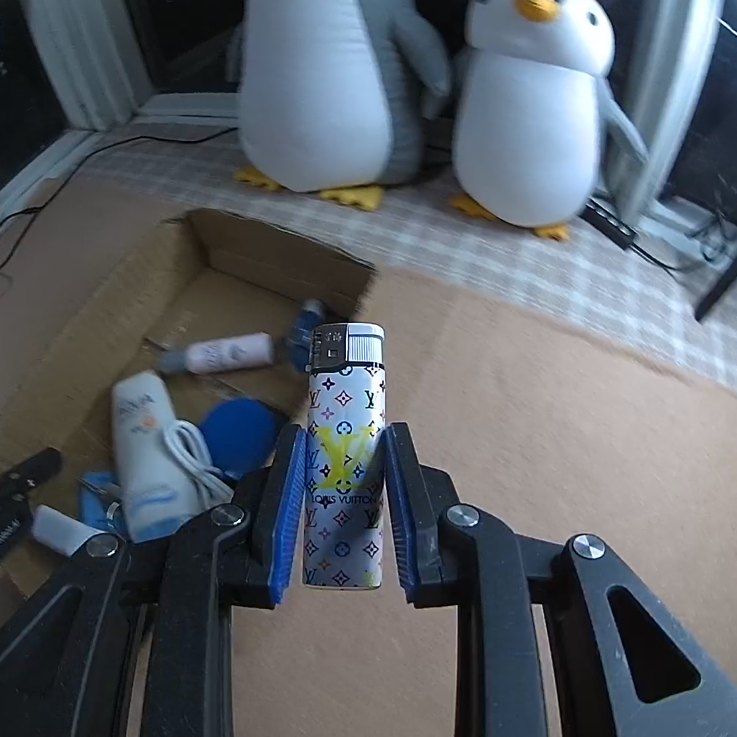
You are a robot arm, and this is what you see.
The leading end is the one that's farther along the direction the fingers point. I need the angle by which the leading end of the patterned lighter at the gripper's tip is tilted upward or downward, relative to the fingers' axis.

57 degrees up

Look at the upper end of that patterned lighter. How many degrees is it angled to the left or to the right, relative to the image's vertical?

3 degrees right

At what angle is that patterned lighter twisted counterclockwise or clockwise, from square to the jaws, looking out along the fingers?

3 degrees CW

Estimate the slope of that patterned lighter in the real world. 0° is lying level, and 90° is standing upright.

15 degrees

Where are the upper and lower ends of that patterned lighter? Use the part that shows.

(x=351, y=322) and (x=336, y=589)

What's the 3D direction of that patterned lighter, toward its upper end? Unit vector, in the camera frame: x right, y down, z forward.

x=0.04, y=-0.97, z=0.22

